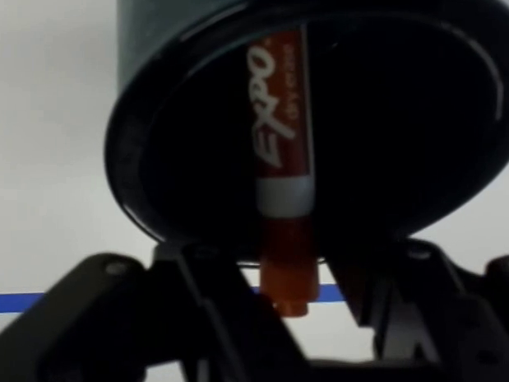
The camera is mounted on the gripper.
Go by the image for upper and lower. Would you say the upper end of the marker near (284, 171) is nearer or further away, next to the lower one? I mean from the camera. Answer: Nearer.
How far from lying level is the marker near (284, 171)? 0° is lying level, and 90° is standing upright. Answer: 42 degrees.
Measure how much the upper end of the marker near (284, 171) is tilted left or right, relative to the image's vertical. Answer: 4 degrees left.
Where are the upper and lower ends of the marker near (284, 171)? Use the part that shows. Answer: (275, 29) and (293, 316)
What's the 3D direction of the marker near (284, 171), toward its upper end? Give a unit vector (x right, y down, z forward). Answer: x=-0.06, y=-0.98, z=-0.18
